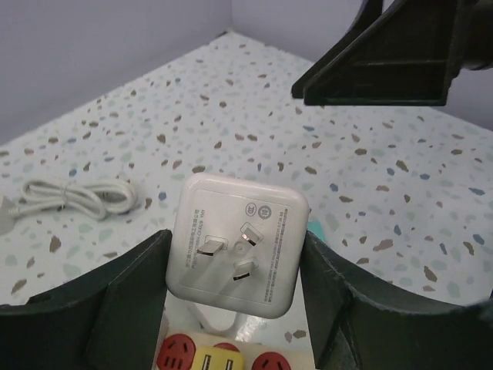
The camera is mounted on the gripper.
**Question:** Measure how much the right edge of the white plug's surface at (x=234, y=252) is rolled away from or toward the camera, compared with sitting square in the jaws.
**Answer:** 5° toward

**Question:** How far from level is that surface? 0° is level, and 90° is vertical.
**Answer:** 36°

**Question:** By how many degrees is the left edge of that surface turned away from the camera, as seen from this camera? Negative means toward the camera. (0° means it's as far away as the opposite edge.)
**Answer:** 7

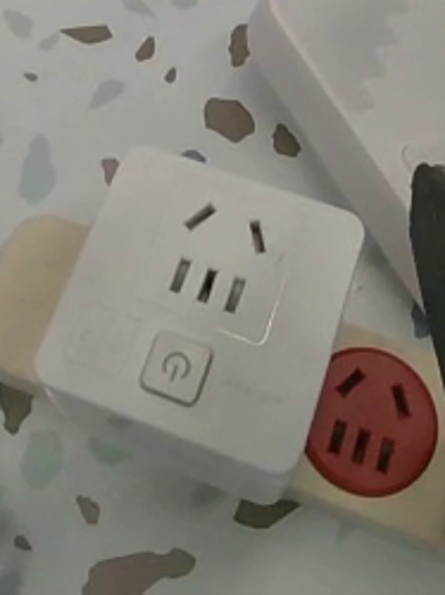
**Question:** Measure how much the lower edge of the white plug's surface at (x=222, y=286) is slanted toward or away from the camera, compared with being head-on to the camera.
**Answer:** 16° toward

